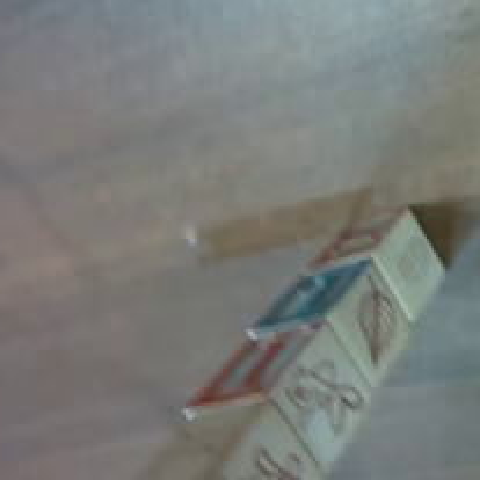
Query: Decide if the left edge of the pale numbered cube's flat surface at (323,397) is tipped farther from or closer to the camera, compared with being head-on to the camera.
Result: Closer.
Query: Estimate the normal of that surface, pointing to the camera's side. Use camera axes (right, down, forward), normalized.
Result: [0.68, -0.17, -0.71]
